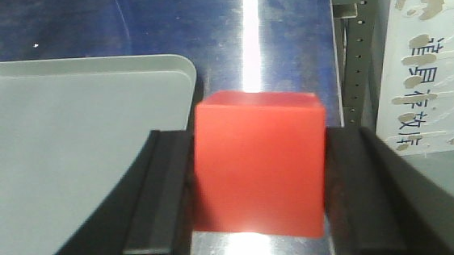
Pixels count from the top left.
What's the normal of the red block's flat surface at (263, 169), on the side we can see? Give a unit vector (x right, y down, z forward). (-0.12, 0.33, -0.94)
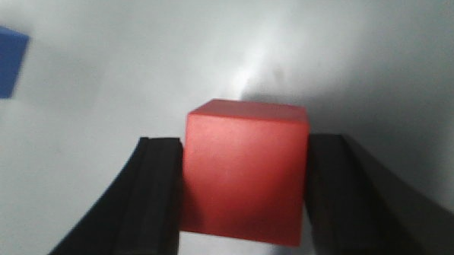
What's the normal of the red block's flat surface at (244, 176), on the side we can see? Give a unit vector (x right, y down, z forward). (-0.15, 0.17, -0.97)
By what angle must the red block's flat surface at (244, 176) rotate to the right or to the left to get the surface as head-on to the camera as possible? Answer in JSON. {"turn": "right", "degrees": 6}
